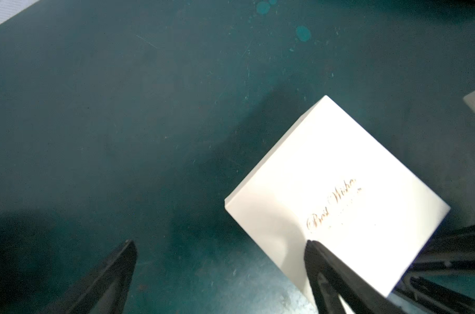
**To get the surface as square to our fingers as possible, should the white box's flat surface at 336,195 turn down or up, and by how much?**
Turn it 38 degrees down.

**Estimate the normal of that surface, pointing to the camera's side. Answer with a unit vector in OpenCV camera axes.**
(0.06, -0.17, -0.98)

